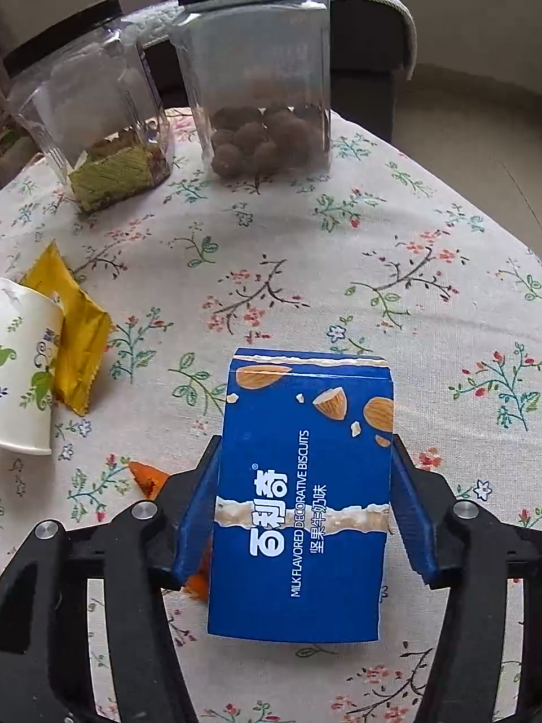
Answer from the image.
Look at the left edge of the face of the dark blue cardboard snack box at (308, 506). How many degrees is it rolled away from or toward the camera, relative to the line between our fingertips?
toward the camera by 3 deg
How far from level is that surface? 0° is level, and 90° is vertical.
7 deg
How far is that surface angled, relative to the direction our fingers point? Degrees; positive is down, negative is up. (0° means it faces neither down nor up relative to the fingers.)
-35
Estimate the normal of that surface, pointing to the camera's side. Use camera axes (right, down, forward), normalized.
(-0.05, -0.33, -0.94)
